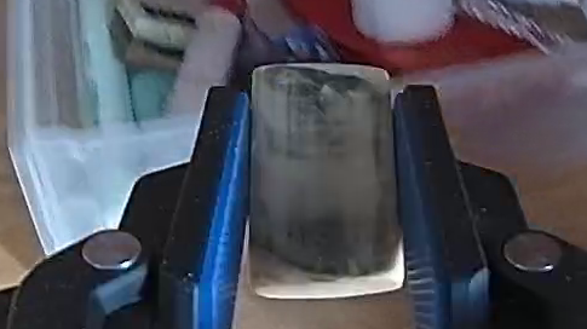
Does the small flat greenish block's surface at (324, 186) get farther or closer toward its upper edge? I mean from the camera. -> farther
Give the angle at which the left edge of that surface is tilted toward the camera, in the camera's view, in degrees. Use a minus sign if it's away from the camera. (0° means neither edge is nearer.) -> -3
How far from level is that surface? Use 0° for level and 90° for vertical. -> 22°
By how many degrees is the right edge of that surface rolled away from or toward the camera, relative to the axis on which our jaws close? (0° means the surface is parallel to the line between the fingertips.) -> toward by 3°
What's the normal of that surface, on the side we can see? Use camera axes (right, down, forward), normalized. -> [-0.08, -0.29, -0.95]
